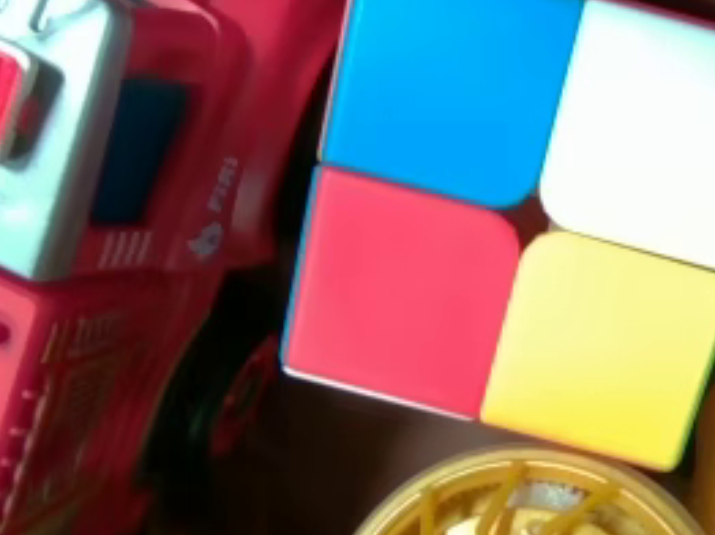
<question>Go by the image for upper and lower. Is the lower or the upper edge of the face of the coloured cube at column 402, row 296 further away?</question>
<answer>The lower edge</answer>
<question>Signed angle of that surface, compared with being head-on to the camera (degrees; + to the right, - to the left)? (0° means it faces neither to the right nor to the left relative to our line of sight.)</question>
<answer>-10</answer>
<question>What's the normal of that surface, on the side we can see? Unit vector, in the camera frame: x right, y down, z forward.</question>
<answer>(-0.22, 0.14, -0.96)</answer>
